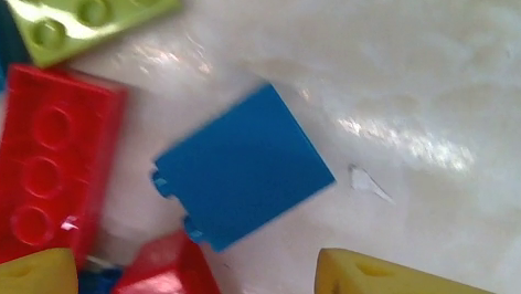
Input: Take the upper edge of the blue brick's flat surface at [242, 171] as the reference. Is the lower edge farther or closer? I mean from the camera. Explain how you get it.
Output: Normal (right, down, forward): x=0.02, y=0.19, z=-0.98
Result: farther
